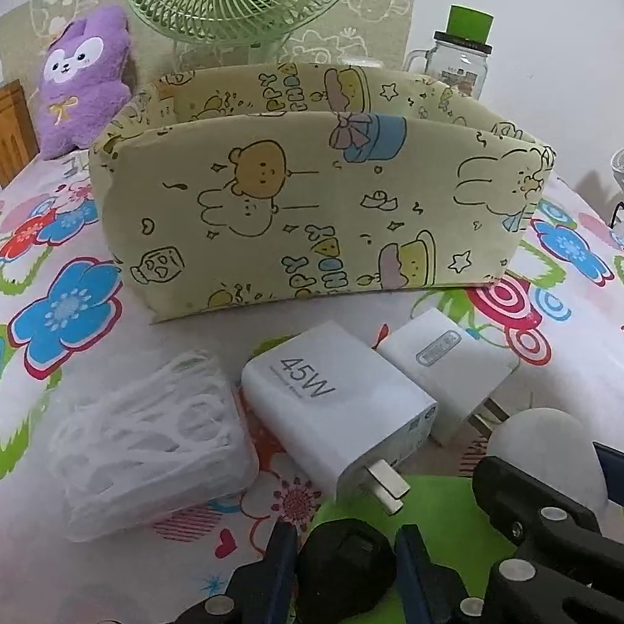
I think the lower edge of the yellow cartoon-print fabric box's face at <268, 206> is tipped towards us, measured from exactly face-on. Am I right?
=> nope
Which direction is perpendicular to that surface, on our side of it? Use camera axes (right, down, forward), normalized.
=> (0.19, 0.74, -0.64)
